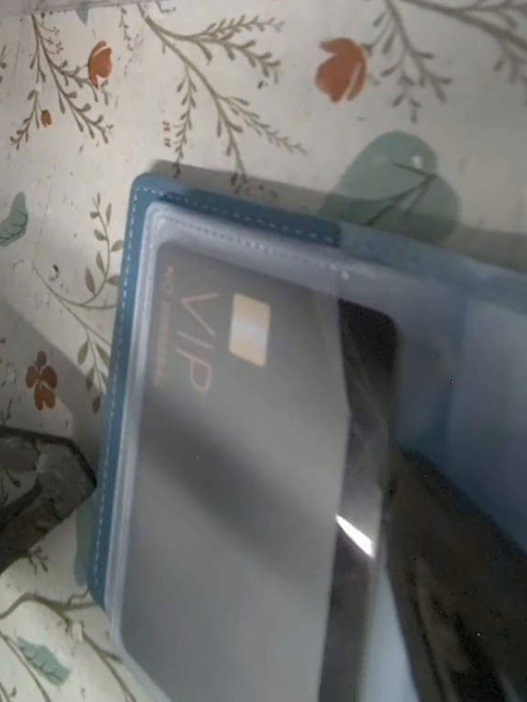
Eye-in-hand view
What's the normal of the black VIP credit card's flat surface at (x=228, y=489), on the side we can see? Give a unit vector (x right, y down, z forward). x=-0.60, y=0.17, z=-0.78
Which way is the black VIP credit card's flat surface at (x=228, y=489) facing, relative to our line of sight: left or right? Left.
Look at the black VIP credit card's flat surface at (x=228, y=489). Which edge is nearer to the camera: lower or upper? The upper edge.
